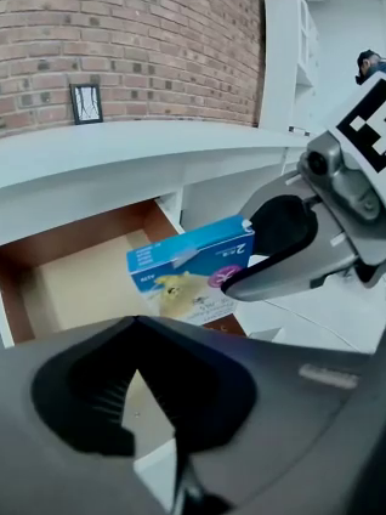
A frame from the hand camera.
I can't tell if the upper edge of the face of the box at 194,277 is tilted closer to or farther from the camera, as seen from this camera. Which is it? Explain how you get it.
Normal (right, down, forward): [0.36, 0.71, -0.61]
Result: closer
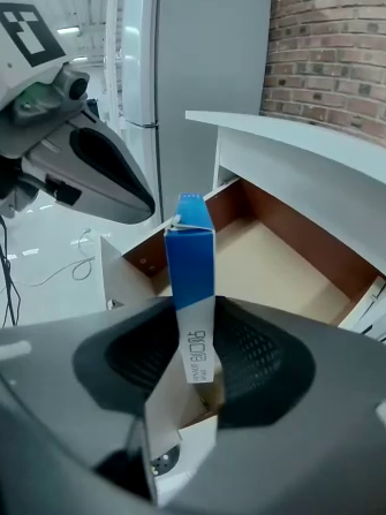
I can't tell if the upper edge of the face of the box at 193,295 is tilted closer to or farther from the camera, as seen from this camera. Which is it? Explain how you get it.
Normal (right, down, forward): [0.02, 0.50, -0.87]
Result: closer
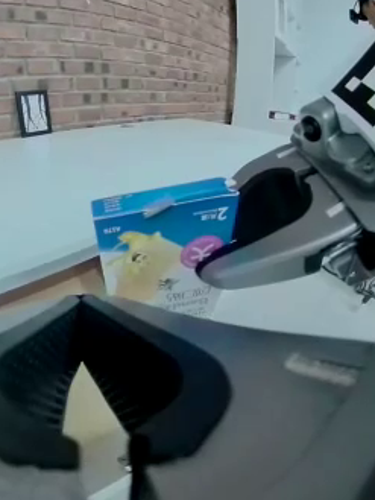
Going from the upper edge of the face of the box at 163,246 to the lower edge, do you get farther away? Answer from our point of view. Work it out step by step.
Normal (right, down, forward): [0.36, 0.66, -0.66]
Result: yes
